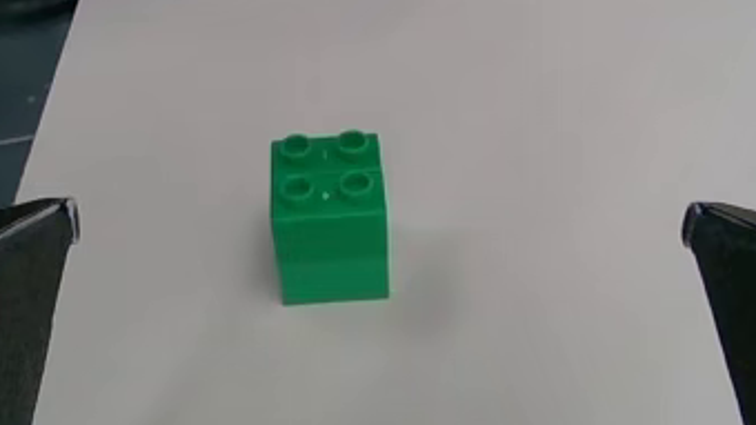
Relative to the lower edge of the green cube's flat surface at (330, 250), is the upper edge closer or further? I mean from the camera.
closer
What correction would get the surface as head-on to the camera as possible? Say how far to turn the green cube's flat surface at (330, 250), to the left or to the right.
turn it left by 3 deg
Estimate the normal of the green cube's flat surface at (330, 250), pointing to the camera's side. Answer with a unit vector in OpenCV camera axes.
[0.07, 0.71, -0.70]
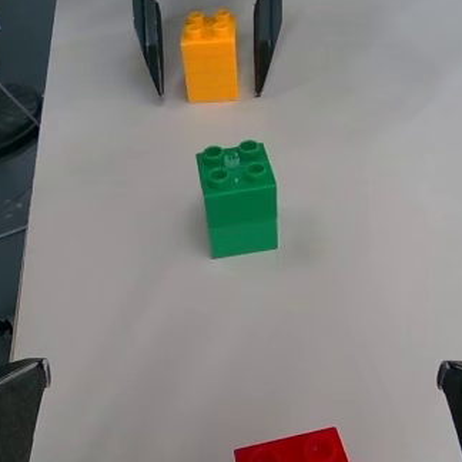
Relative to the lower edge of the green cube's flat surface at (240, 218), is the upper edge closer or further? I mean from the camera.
closer
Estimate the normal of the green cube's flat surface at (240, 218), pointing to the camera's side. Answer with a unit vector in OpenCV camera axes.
[0.15, 0.65, -0.75]
